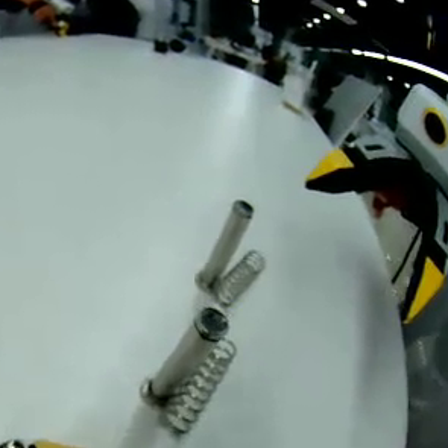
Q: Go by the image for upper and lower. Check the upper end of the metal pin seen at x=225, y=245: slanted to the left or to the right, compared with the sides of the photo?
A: Right.
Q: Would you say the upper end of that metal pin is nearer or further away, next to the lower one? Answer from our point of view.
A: Nearer.
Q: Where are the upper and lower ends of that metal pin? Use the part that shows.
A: x=247, y=202 and x=202, y=288
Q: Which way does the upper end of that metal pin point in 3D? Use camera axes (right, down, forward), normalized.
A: [0.40, -0.75, -0.53]
